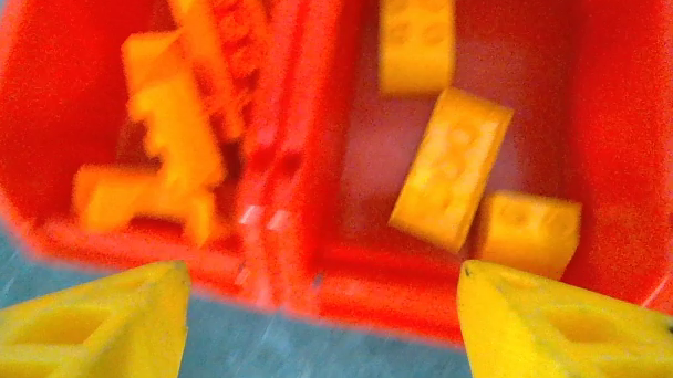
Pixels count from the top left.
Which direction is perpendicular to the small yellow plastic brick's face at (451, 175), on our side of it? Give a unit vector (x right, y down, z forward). (-0.16, -0.07, -0.99)
